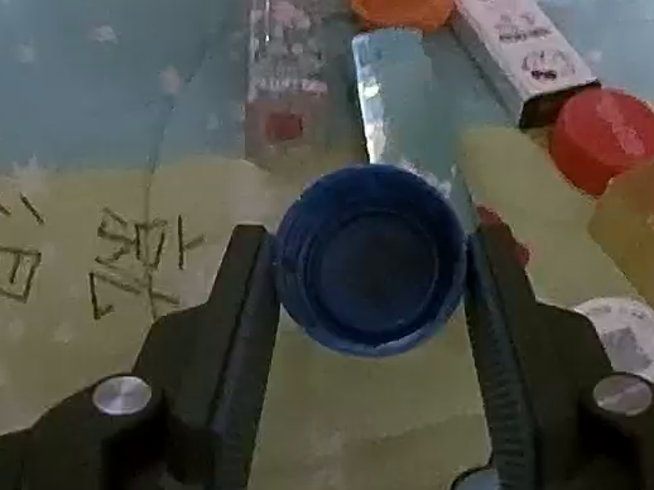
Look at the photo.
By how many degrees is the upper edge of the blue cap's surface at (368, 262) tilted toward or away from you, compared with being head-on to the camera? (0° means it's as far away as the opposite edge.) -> 1 degree away
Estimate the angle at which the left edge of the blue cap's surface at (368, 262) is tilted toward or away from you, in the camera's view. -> 0 degrees
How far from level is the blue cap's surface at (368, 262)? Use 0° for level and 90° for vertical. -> 33 degrees
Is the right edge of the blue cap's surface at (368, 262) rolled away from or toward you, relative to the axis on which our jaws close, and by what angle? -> 0 degrees
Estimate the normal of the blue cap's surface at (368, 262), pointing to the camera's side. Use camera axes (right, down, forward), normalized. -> [-0.05, -0.04, -1.00]
